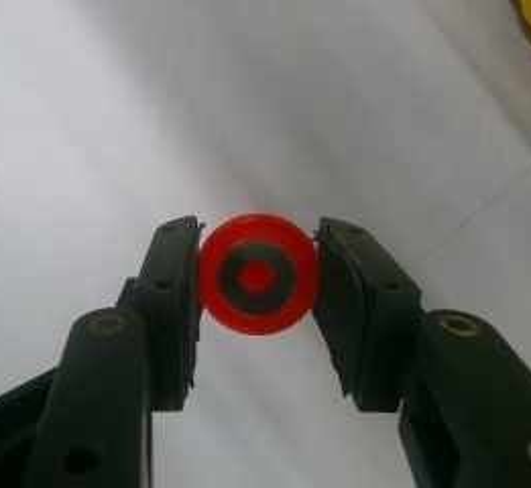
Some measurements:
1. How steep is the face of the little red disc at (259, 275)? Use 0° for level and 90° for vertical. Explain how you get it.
Normal (right, down, forward): (0.08, 0.15, -0.99)
Up: (0.07, -0.05, -1.00)
Result: 11 deg
